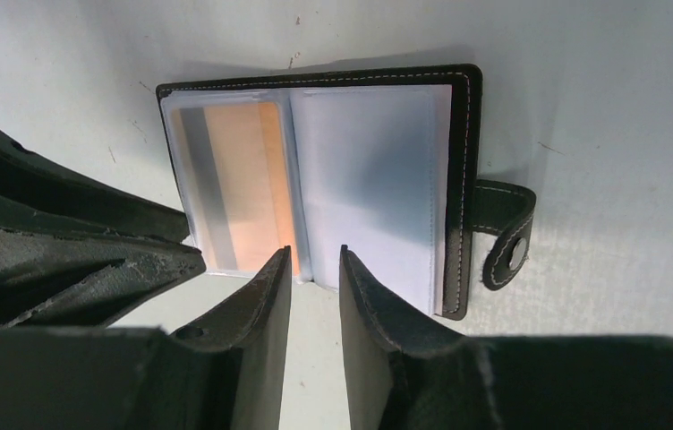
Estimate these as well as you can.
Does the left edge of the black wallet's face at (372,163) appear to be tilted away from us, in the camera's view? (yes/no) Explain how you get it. Normal (right, down, forward): (-0.39, 0.42, -0.82)
Result: yes
